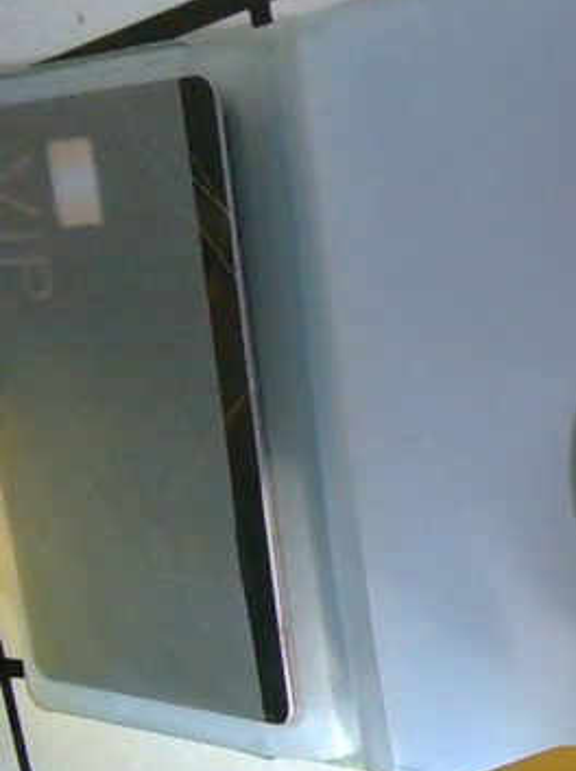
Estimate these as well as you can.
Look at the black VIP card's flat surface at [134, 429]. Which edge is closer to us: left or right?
The right edge

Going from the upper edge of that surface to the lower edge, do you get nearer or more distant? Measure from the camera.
More distant

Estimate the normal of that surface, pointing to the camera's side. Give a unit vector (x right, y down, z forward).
(-0.74, 0.09, -0.67)

